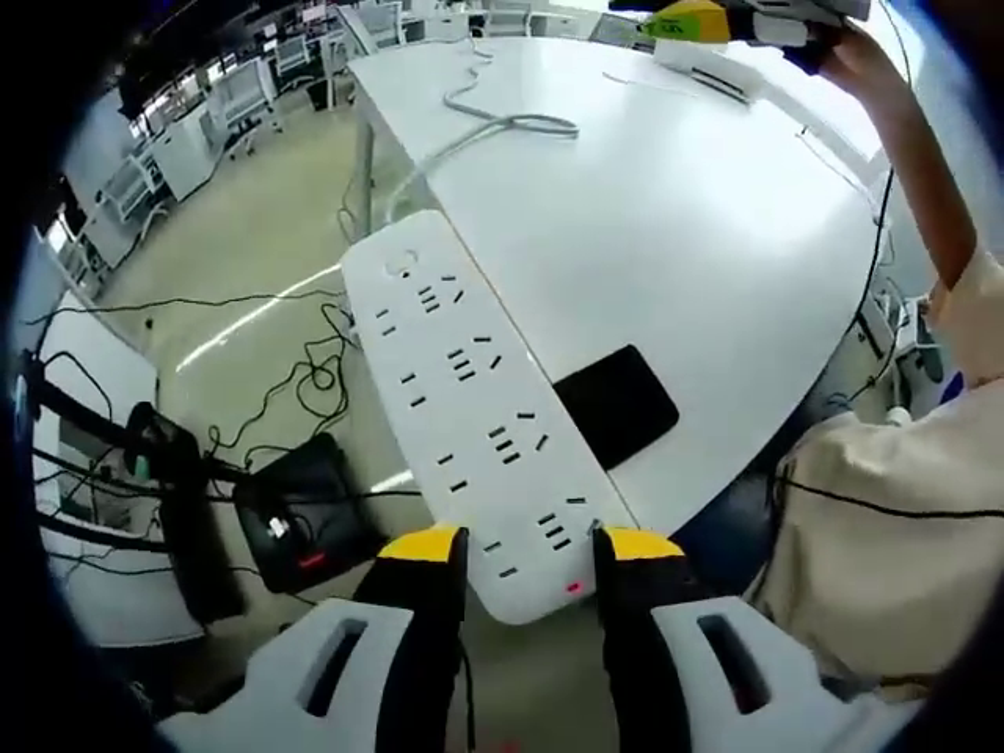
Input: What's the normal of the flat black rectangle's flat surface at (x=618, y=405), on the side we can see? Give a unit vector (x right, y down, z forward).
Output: [0.01, -0.39, -0.92]
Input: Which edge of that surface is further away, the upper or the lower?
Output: Upper.
